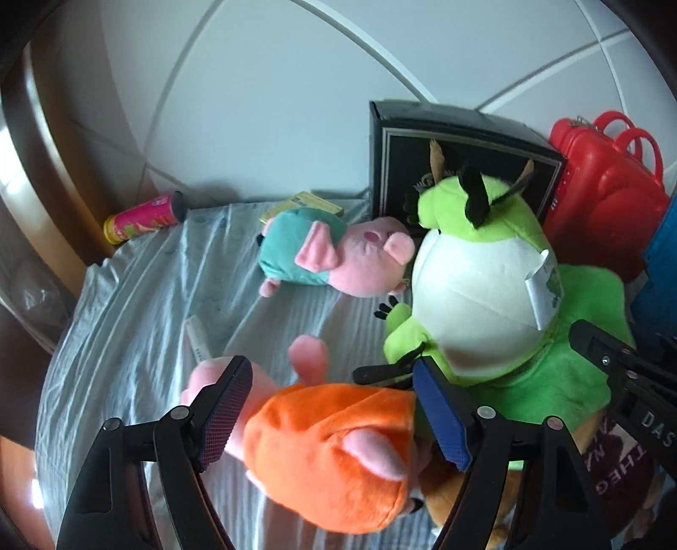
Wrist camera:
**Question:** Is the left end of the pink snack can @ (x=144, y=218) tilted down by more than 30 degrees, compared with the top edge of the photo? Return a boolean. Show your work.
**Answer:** Ends: left (x=104, y=235); right (x=185, y=204)
Result: false

